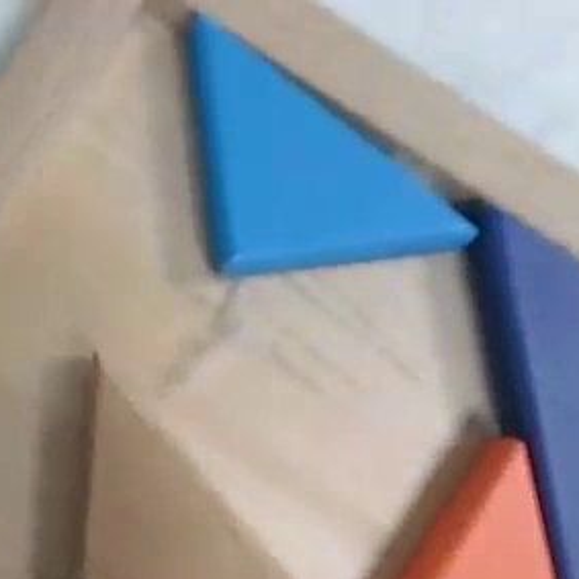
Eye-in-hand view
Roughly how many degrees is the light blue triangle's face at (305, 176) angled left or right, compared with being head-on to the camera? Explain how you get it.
Normal (right, down, forward): (0.26, -0.21, -0.94)
Result: Right by 16°.
